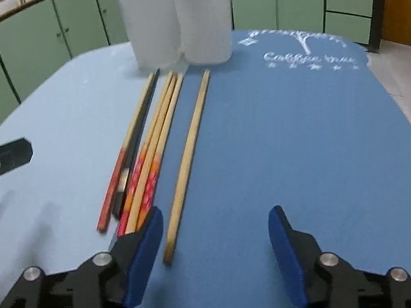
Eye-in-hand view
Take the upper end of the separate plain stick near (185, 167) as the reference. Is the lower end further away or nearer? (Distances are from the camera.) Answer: nearer
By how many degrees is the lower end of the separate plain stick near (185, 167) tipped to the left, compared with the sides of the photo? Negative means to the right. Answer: 12
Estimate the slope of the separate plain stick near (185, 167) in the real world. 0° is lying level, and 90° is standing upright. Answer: 0 degrees
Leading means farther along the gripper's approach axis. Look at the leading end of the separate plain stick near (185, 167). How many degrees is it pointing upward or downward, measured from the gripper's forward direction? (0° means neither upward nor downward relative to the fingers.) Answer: upward by 29 degrees
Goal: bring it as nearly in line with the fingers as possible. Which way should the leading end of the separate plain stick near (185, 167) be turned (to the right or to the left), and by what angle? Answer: turn it to the left by 5 degrees
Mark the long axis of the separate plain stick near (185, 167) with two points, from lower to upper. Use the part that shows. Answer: (166, 265) and (207, 70)
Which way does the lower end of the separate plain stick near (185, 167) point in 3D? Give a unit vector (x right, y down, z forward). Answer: x=-0.10, y=0.69, z=-0.71
